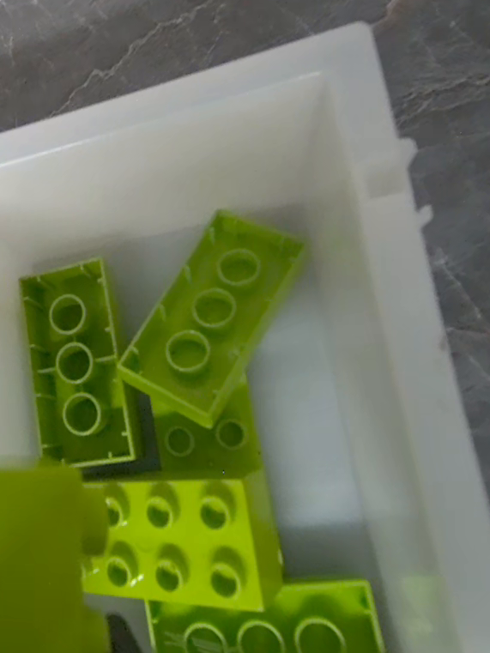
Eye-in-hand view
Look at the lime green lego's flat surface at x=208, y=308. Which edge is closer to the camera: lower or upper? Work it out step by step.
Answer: Normal (right, down, forward): (-0.08, -0.39, -0.92)
Result: lower
